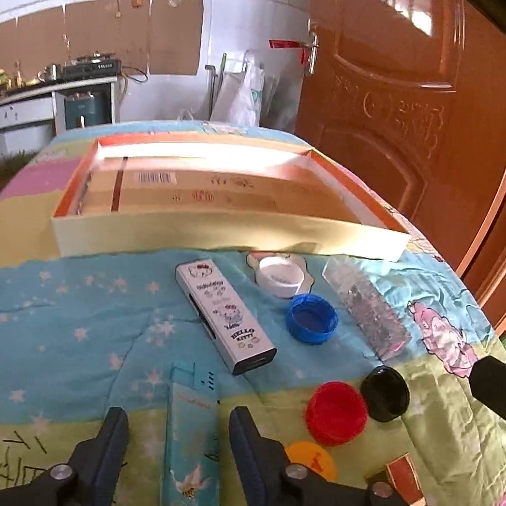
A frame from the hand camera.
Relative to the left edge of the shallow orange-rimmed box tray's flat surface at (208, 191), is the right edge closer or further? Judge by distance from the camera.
further

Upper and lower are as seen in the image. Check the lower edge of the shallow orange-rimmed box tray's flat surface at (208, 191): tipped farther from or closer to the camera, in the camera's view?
closer to the camera

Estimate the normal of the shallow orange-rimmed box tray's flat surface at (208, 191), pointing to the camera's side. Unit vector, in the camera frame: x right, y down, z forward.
x=0.22, y=-0.81, z=-0.54

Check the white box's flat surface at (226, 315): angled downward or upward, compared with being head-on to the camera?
upward

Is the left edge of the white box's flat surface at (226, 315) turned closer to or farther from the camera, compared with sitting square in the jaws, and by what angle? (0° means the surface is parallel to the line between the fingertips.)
closer to the camera by 1°

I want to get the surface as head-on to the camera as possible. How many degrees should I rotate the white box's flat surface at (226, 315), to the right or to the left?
turn it to the left by 12°

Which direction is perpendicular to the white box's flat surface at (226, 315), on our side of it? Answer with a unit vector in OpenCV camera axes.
x=0.20, y=-0.81, z=-0.56

